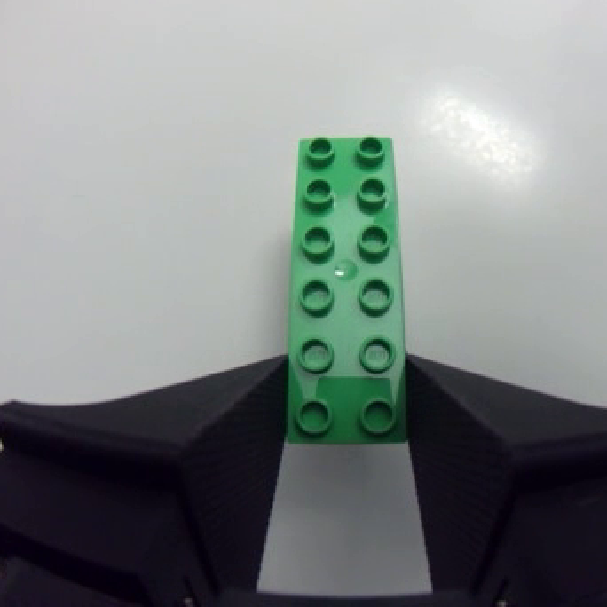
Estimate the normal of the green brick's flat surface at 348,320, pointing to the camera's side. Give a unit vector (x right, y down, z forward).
x=-0.07, y=-0.28, z=-0.96
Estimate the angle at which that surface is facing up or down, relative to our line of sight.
14 degrees up
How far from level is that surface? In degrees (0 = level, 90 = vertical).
11 degrees
